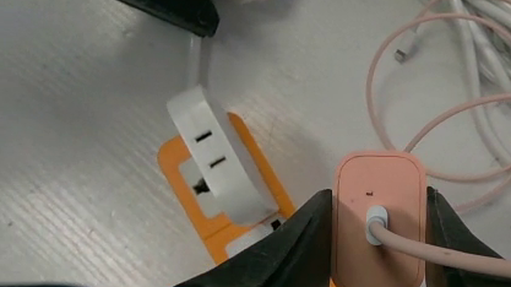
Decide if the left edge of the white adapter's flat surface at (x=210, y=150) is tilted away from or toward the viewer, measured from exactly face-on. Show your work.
Normal (right, down, forward): x=-0.20, y=-0.22, z=-0.95
Result: away from the viewer
